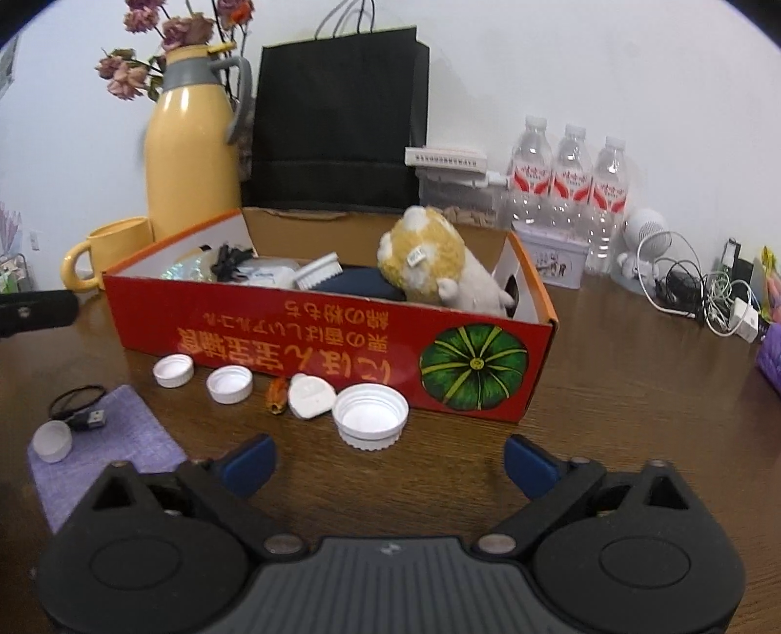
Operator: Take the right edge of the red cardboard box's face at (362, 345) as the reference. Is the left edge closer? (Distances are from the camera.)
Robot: No
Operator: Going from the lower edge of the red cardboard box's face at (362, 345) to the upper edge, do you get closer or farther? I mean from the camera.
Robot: Closer
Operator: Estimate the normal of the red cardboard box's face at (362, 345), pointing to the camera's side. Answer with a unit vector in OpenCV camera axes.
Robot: [-0.20, 0.47, -0.86]
